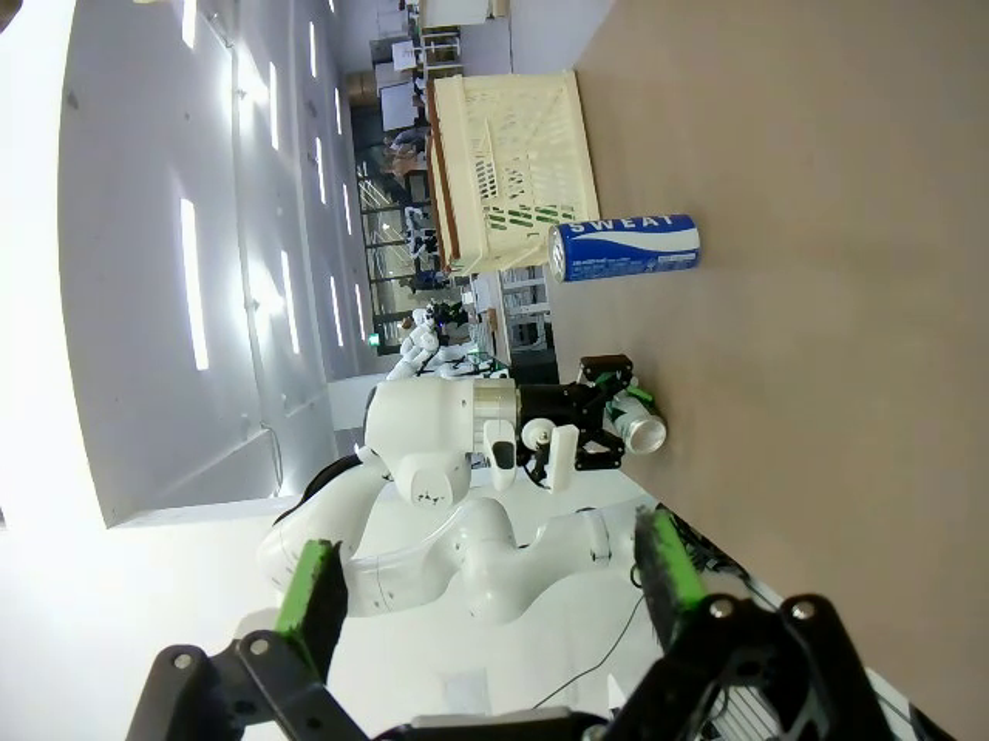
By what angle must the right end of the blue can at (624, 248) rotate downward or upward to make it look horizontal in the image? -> turn it 7 degrees downward
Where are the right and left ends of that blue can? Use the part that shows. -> (700, 240) and (550, 258)
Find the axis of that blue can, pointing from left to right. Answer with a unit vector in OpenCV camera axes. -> x=0.99, y=-0.16, z=0.05
